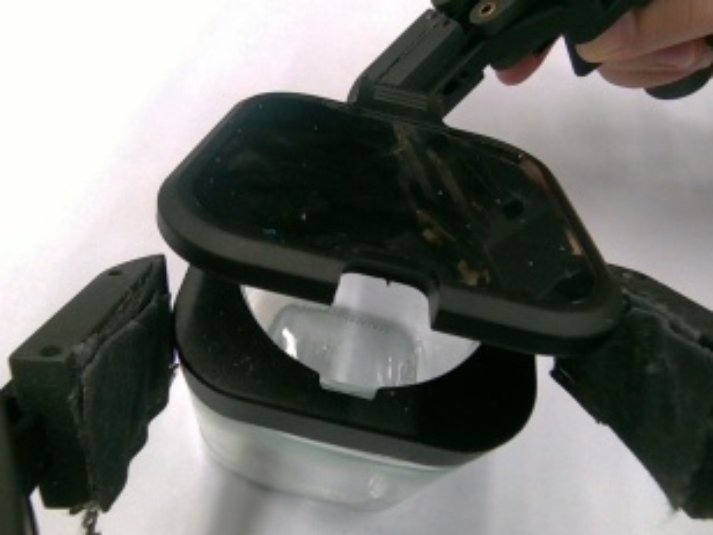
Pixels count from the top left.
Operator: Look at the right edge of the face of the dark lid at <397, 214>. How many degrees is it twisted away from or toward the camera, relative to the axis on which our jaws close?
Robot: away from the camera by 7 degrees
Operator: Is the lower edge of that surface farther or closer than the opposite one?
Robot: closer
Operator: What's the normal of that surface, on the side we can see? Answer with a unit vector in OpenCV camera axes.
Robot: x=0.19, y=-0.71, z=-0.68
